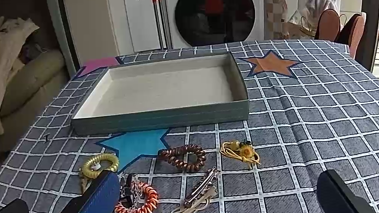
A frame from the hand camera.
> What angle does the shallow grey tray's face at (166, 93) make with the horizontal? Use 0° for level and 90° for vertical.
0 degrees
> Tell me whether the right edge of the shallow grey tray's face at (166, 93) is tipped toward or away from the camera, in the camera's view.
toward
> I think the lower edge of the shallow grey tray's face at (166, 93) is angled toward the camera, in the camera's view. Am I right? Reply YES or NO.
YES
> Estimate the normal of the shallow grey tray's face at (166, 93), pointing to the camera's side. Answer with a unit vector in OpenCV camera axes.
[-0.13, -0.83, -0.55]
